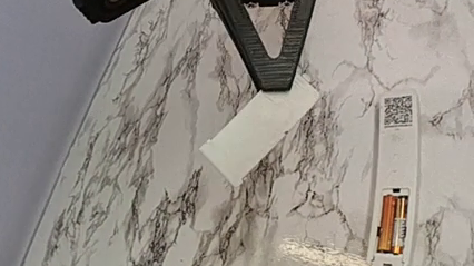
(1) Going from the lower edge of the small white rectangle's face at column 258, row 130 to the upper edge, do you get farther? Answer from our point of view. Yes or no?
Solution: yes
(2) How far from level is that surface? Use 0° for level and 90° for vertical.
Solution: 35 degrees
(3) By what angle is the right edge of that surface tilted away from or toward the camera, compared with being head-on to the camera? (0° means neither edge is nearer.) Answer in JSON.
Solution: {"direction": "none", "degrees": 0}
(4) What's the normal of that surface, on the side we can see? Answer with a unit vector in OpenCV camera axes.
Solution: x=-0.06, y=-0.15, z=-0.99
